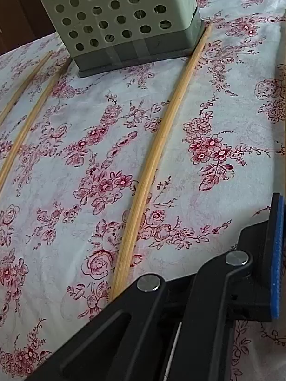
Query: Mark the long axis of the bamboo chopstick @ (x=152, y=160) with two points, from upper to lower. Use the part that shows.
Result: (x=211, y=23) and (x=115, y=302)
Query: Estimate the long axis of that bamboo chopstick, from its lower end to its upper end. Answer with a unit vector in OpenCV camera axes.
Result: (0.30, -0.88, 0.38)
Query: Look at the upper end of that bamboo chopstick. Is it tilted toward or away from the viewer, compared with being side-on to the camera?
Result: Away
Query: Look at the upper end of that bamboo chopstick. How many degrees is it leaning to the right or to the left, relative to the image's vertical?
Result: 19 deg right
